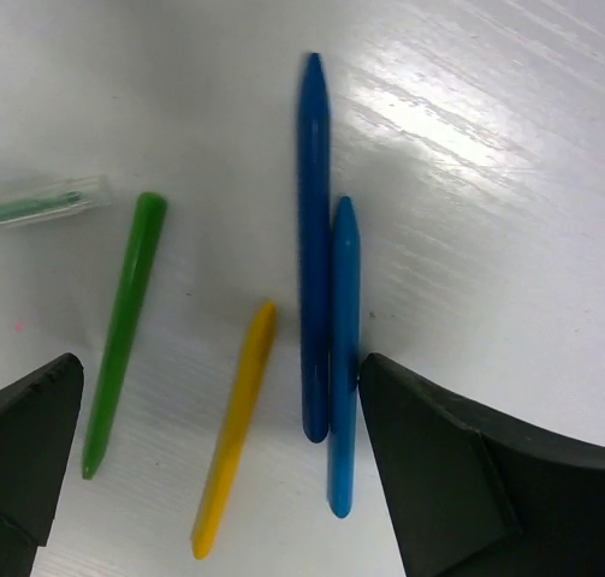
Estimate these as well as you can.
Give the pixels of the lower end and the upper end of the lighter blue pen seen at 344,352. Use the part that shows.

339,517 and 348,197

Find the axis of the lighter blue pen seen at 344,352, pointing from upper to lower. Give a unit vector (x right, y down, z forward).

(0.02, 0.91, 0.42)

